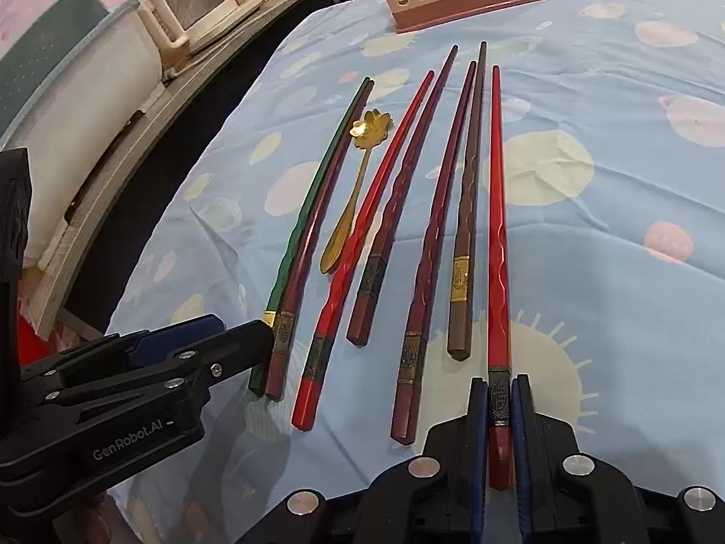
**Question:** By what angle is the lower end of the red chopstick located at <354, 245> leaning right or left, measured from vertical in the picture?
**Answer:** 20° left.

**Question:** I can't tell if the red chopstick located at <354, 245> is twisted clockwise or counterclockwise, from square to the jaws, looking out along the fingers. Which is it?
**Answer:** Clockwise.

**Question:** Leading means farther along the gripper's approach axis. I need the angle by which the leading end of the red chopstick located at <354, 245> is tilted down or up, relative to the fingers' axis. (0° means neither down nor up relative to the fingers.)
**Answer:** 48° up.

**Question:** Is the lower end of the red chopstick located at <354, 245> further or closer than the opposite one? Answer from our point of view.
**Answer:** Closer.

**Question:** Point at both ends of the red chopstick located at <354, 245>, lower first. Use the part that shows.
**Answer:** <300, 429> and <432, 70>

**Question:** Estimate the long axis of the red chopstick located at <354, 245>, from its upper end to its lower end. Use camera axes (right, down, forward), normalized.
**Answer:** [-0.28, 0.85, -0.44]

